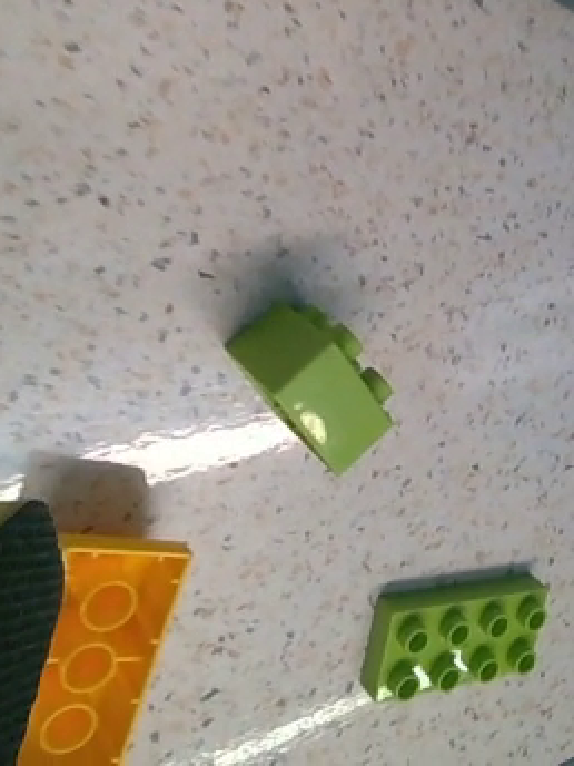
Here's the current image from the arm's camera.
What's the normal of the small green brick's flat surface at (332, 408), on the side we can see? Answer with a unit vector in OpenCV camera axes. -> (0.40, 0.36, -0.84)
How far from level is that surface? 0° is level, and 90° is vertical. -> 2 degrees.
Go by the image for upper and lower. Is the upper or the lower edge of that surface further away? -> Lower.
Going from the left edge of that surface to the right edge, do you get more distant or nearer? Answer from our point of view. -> More distant.
